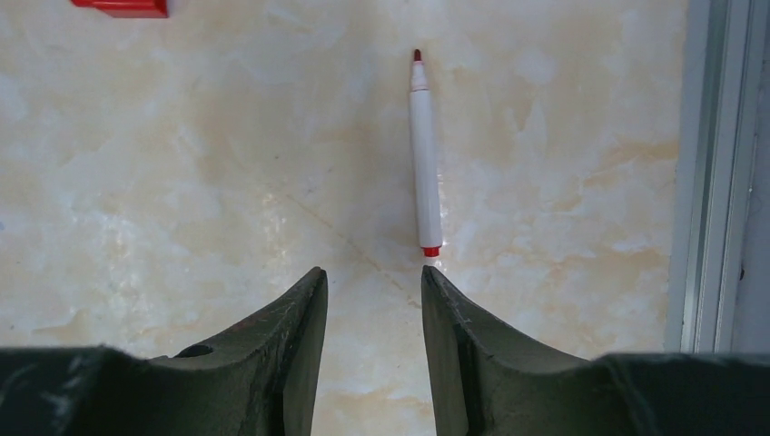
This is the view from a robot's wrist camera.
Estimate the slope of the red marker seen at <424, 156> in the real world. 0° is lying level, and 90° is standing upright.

0°

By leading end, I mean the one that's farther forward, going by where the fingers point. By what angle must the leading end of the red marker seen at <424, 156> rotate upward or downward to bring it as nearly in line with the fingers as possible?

Turn it down by 51°

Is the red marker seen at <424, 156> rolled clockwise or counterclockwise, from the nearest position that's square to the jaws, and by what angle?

CCW by 7°

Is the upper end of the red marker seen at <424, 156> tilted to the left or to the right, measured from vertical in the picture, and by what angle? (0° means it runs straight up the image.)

Left by 4°

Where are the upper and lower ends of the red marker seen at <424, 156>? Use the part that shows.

<417, 49> and <430, 256>

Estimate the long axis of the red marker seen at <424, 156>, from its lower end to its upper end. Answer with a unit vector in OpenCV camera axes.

x=-0.08, y=-0.98, z=-0.17

